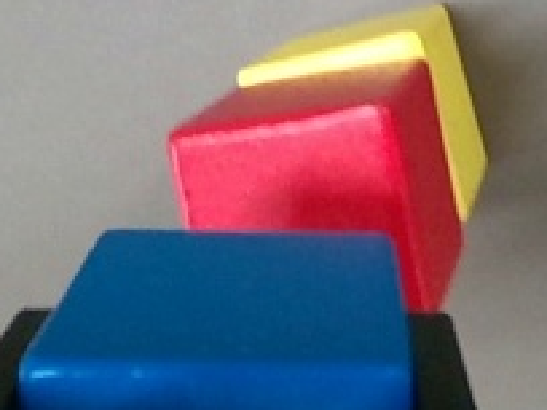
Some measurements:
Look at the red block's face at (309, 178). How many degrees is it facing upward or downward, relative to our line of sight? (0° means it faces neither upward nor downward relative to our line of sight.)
19 deg down.

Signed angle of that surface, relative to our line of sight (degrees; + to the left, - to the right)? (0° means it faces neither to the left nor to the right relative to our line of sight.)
19

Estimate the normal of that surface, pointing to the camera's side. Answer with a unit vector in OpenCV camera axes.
(-0.34, 0.32, -0.88)

